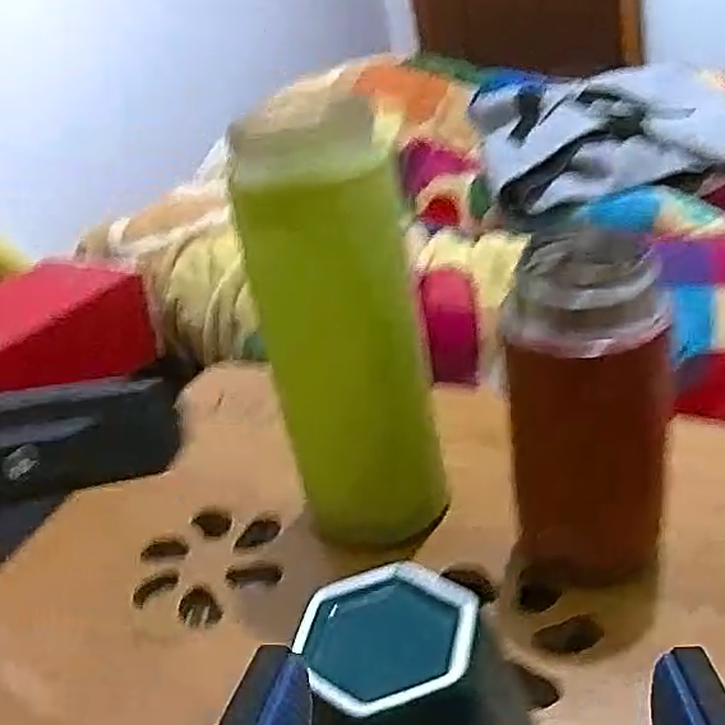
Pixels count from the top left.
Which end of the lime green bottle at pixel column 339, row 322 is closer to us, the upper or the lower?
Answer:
The upper end
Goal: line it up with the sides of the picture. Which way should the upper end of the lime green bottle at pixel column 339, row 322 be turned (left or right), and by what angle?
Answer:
Turn it 10 deg right
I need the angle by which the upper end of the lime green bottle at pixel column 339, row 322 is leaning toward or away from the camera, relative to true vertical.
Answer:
1 deg away from the camera
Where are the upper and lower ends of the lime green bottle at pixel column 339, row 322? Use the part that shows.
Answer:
column 304, row 96 and column 380, row 547
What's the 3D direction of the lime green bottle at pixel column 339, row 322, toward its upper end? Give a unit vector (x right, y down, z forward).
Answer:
[-0.15, -0.88, -0.45]
